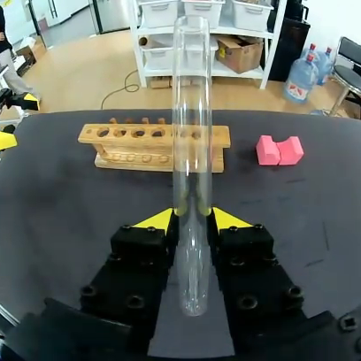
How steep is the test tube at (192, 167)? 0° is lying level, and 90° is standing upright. 33°
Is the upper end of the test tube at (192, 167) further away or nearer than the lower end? nearer
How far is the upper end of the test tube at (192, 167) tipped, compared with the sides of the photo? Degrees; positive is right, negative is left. 0
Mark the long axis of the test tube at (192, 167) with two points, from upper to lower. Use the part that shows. (193, 16) and (193, 315)
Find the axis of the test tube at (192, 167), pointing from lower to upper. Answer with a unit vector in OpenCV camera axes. [0.00, -0.99, -0.15]
